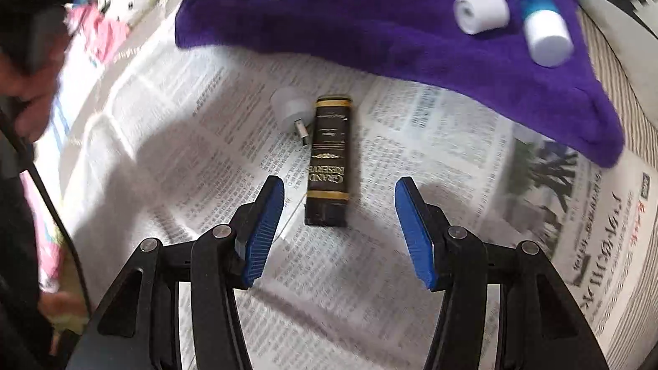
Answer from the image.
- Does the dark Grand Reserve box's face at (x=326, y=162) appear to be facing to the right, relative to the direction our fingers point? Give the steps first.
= Normal (right, down, forward): [-0.21, -0.22, -0.95]
Fingers: [0.04, -0.50, 0.86]
Result: No.
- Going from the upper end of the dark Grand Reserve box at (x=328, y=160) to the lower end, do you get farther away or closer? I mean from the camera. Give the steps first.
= Ends: lower (x=326, y=227); upper (x=331, y=94)
Axis, upper to lower (right, down, forward): [-0.04, 0.98, -0.21]
Result: Closer.
